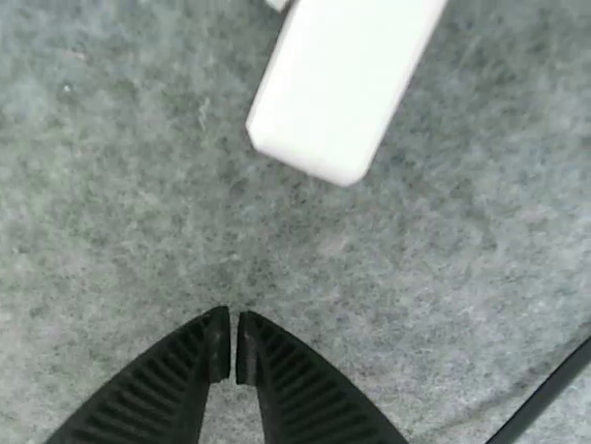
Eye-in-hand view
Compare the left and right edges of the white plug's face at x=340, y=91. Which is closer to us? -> Left
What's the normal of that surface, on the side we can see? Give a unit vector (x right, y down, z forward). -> [0.10, 0.21, -0.97]
